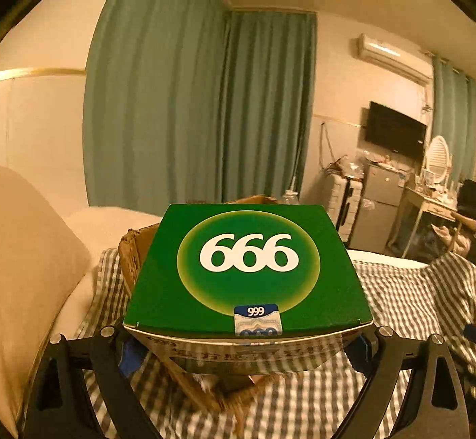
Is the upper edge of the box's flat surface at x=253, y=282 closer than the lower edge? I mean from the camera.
no
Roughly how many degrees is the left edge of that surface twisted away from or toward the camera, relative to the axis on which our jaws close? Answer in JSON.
{"direction": "none", "degrees": 0}
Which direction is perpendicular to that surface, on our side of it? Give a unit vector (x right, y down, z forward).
x=-0.02, y=-0.76, z=-0.65
